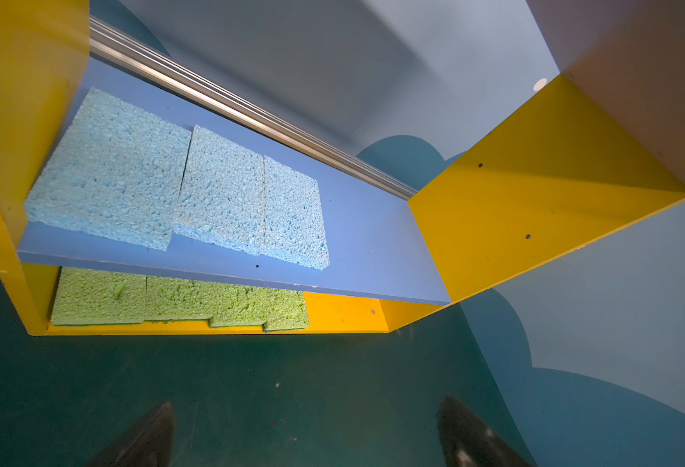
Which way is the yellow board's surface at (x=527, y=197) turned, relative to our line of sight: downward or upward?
Upward
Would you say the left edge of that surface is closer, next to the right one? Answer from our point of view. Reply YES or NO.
NO
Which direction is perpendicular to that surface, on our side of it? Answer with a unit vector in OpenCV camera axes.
(-0.72, -0.19, -0.67)
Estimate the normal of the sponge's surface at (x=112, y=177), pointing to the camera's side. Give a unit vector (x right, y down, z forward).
(0.65, -0.54, -0.54)
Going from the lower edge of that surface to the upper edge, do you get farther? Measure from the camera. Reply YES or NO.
YES
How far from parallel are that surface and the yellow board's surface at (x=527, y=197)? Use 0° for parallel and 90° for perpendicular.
90°
